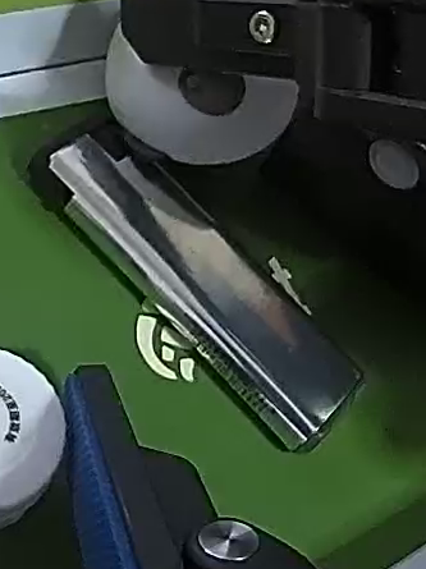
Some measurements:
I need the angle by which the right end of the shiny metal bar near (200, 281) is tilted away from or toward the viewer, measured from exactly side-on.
7° toward.

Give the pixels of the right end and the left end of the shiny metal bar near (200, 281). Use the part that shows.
(339, 420) and (57, 145)

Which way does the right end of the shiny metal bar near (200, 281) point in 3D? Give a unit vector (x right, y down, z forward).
(0.72, 0.69, -0.10)

